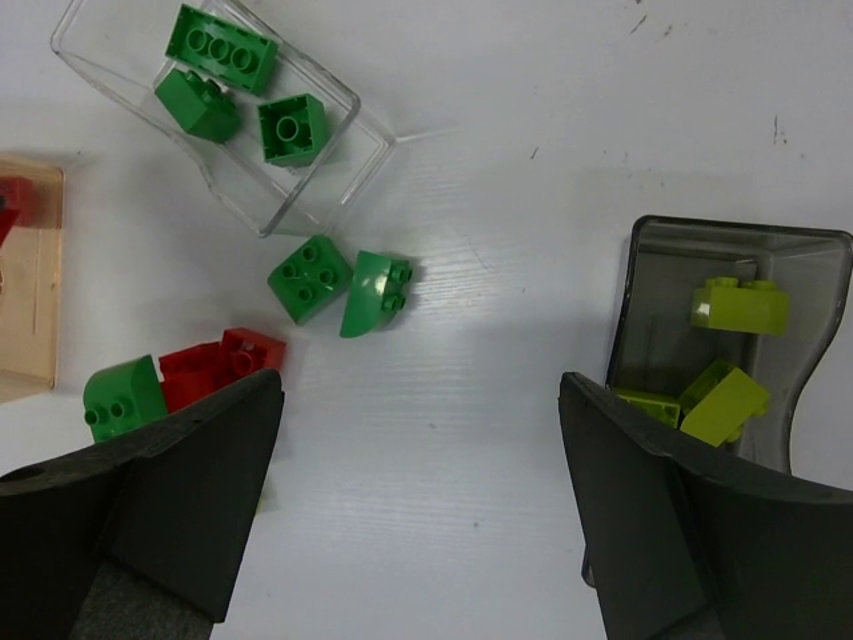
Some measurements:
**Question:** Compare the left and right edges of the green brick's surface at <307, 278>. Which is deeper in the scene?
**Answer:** the left edge

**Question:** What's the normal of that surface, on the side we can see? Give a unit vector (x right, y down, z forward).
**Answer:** (-0.26, 0.09, -0.96)

